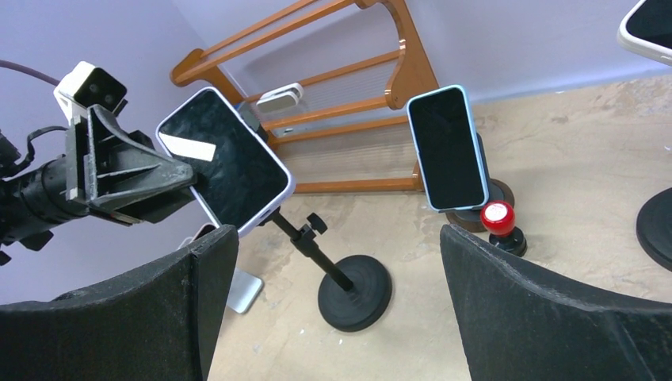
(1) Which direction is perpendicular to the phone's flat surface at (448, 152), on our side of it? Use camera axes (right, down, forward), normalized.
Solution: [-0.55, 0.26, -0.79]
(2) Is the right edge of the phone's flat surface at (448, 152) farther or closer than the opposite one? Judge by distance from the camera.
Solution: Closer
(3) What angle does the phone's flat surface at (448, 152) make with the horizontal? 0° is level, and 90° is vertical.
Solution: 55°
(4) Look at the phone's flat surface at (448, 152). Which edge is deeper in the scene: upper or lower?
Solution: The lower edge
